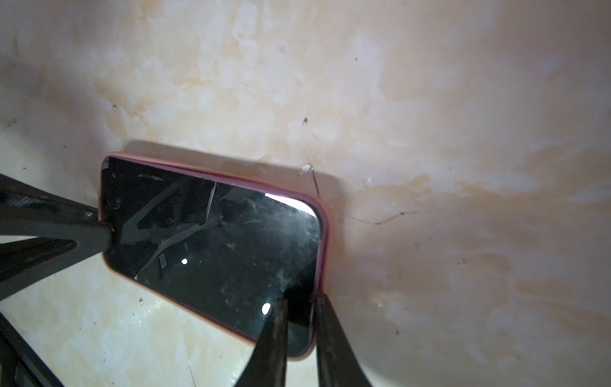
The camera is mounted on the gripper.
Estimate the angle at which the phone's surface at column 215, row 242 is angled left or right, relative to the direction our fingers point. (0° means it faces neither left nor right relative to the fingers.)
Left by 23 degrees.
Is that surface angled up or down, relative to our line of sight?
Down.
